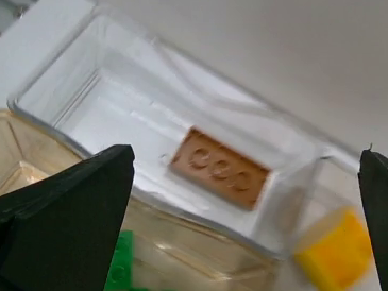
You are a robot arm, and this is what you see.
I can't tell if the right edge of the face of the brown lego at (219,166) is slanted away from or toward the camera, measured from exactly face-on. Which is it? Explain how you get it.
Normal (right, down, forward): [0.16, -0.27, -0.95]
Result: away
